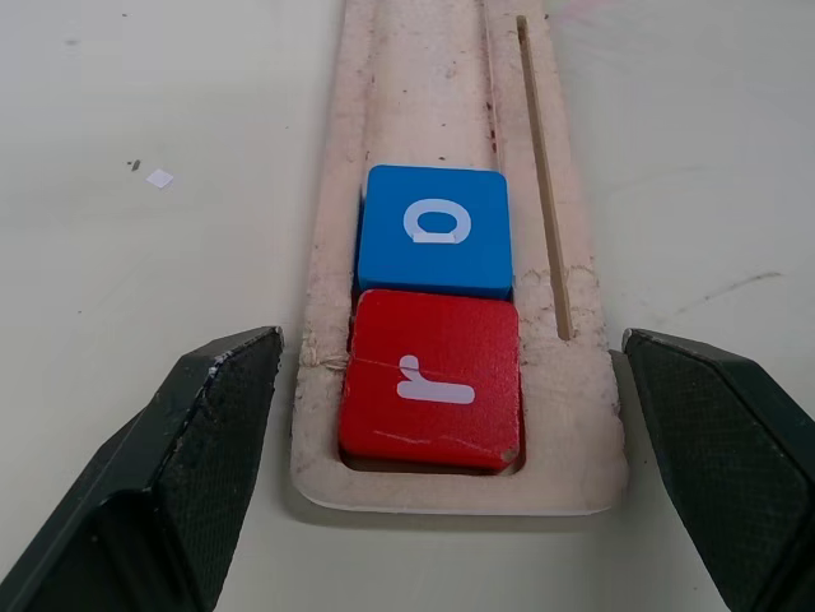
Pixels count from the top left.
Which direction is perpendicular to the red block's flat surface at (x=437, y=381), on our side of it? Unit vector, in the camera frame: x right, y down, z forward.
[0.06, -0.47, -0.88]

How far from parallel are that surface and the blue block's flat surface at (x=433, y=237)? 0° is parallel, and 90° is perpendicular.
2°.

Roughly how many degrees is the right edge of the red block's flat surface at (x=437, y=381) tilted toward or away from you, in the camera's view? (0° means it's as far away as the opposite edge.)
7° away.

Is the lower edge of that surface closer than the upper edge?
Yes.

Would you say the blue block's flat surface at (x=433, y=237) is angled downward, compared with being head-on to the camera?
No.

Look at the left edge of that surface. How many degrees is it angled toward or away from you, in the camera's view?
5° toward.

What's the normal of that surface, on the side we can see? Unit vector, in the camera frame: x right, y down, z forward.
[0.03, -0.46, -0.89]

